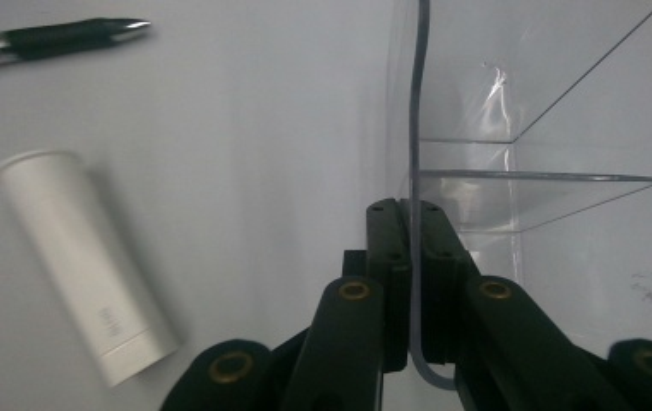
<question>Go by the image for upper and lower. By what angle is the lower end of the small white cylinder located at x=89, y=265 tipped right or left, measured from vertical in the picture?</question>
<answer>right by 28°</answer>
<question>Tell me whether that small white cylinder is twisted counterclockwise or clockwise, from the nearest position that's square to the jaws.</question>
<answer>counterclockwise</answer>
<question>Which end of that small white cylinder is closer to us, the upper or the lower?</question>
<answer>lower</answer>
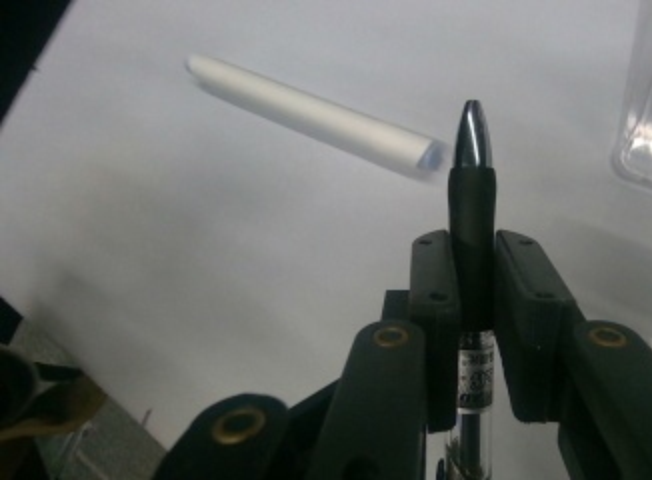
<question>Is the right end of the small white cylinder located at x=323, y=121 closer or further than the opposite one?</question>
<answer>closer</answer>
